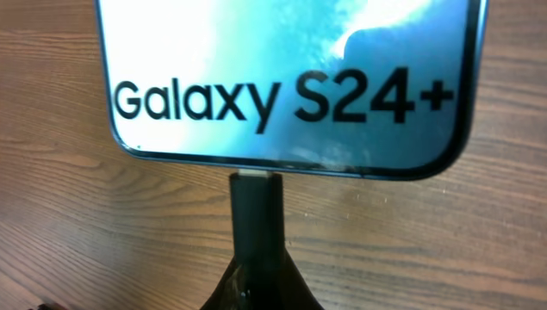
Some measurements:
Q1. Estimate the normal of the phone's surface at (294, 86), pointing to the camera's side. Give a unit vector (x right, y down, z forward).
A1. [-0.31, 0.21, -0.93]

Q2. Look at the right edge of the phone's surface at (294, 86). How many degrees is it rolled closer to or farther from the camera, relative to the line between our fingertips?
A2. Closer to the camera by 19 degrees.

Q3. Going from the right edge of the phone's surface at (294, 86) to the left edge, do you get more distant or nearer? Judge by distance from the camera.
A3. More distant.

